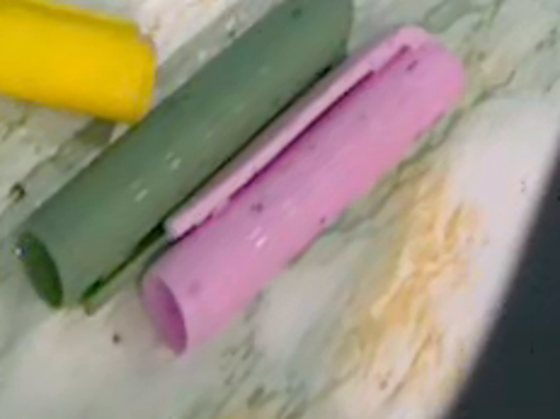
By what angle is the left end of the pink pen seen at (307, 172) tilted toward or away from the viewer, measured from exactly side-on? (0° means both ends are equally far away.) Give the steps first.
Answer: Ends: left (152, 320); right (445, 39)
Axis, right to left (right, down, forward): [-0.74, 0.55, -0.40]
Result: 25 degrees toward
